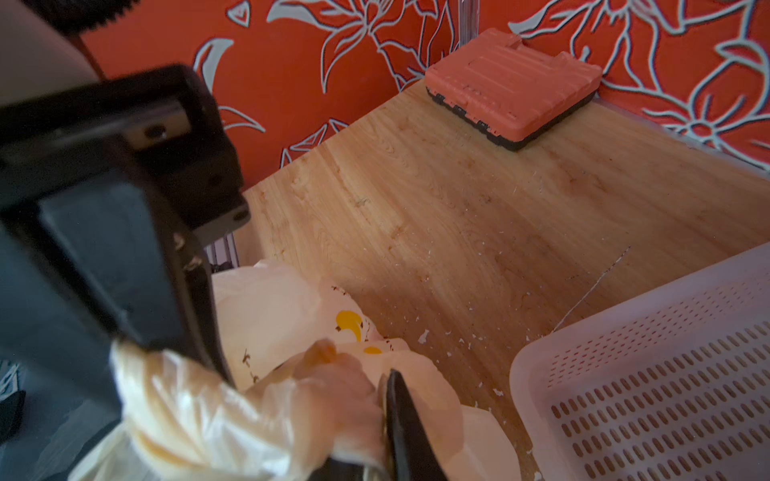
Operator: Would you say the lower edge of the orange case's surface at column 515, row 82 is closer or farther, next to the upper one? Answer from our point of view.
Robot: Closer
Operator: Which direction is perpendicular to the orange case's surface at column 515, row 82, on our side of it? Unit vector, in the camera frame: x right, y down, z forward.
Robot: (-0.23, -0.50, -0.84)
